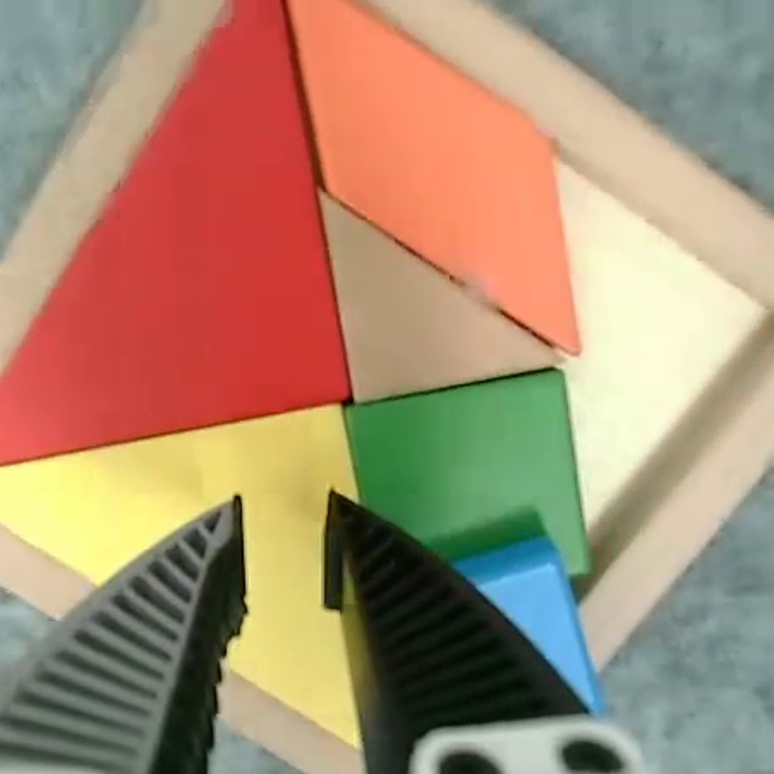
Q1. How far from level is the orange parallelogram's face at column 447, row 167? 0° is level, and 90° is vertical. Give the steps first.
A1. Normal (right, down, forward): (0.03, 0.14, -0.99)
Up: (0.03, 0.14, -0.99)
Result: 0°

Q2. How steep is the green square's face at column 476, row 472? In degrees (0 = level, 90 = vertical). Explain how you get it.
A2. Normal (right, down, forward): (0.06, 0.13, -0.99)
Up: (0.03, 0.14, -0.99)
Result: 2°

